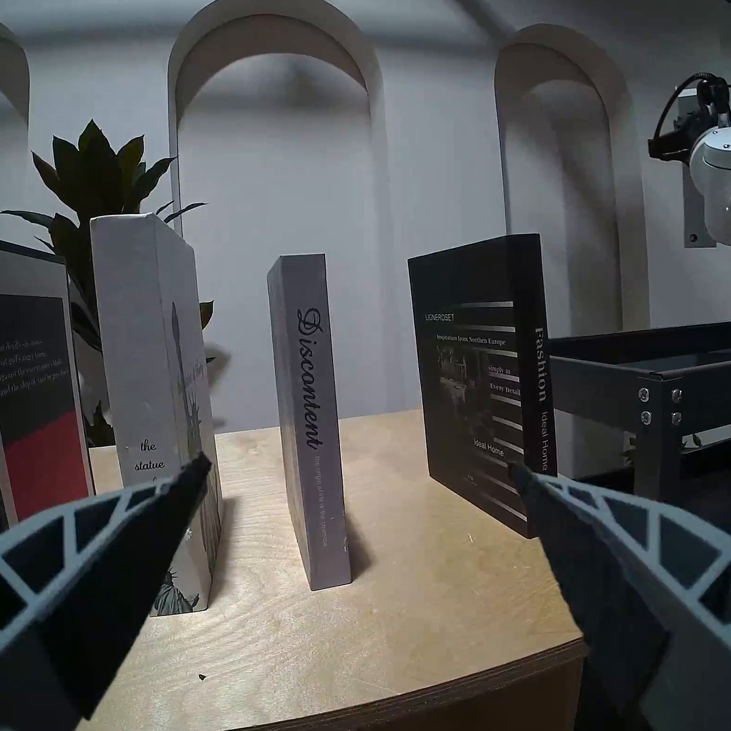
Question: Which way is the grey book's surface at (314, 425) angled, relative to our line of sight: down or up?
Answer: Down.

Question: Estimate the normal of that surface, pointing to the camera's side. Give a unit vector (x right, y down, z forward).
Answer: x=0.22, y=0.12, z=-0.97

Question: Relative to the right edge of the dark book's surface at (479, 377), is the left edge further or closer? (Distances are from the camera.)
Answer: Further.

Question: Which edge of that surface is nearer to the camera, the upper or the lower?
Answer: The upper edge.

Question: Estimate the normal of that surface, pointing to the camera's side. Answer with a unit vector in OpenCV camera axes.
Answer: x=-0.92, y=0.16, z=-0.35

